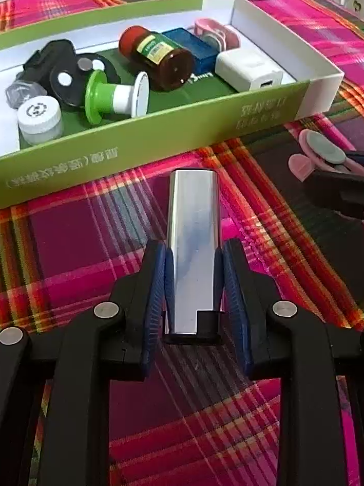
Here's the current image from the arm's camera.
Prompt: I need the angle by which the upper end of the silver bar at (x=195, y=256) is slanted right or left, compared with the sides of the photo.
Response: Right by 1 degree

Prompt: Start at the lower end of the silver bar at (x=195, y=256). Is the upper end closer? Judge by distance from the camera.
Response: No

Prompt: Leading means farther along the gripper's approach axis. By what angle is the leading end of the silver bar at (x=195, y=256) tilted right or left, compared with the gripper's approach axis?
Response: Right by 2 degrees

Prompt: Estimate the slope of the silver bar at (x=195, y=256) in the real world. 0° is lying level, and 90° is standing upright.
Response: 0 degrees

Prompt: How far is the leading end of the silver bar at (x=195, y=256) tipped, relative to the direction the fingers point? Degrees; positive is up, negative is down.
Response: 35

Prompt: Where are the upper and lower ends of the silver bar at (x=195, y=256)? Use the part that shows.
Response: (x=196, y=169) and (x=193, y=342)

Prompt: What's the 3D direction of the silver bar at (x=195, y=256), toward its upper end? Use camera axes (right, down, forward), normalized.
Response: (0.03, -0.90, 0.43)

